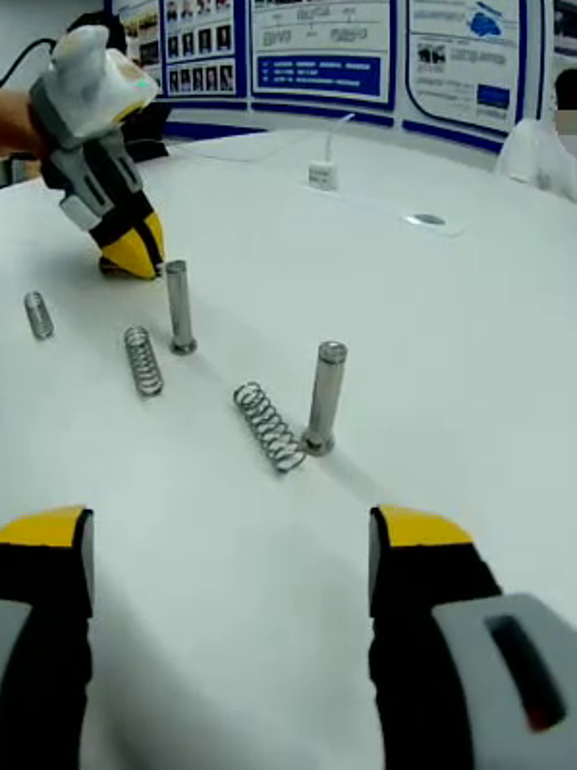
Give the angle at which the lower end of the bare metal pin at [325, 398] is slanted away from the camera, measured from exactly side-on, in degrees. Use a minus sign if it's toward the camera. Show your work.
Ends: lower [315, 455]; upper [333, 341]
Axis, upper to lower (right, down, forward): [-0.05, 0.73, 0.69]
Result: 46

